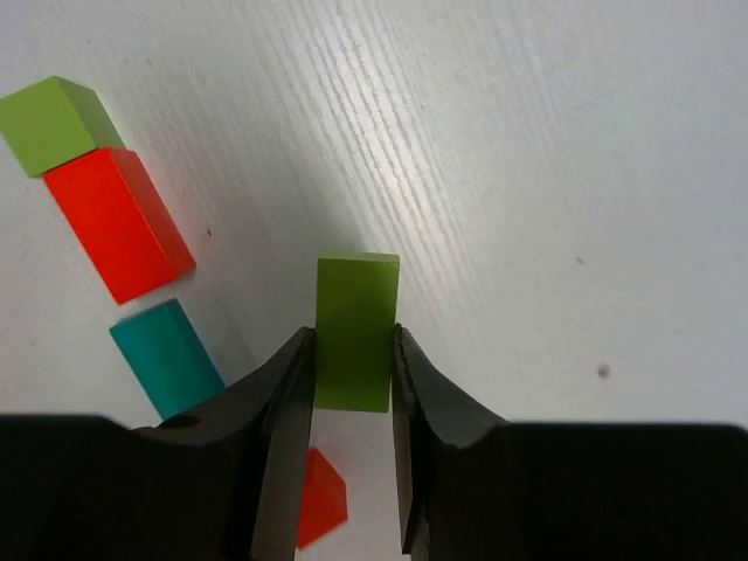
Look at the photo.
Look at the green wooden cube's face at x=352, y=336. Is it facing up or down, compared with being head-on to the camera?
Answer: down
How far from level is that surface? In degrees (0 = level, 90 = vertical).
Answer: 4°
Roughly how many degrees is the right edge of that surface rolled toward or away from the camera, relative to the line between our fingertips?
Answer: 2° away from the camera
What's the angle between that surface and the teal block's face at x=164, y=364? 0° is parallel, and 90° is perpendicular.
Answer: 2°
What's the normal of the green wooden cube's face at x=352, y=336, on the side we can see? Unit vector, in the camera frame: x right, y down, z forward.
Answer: [0.04, 0.18, -0.98]
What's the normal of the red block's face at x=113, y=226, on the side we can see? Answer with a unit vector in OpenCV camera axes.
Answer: [0.10, 0.21, -0.97]
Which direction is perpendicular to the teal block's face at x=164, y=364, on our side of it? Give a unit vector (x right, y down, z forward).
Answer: [0.06, 0.20, -0.98]
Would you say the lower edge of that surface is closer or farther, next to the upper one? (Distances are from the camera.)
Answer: farther
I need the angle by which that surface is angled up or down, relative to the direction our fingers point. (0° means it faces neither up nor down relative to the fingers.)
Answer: 38° up
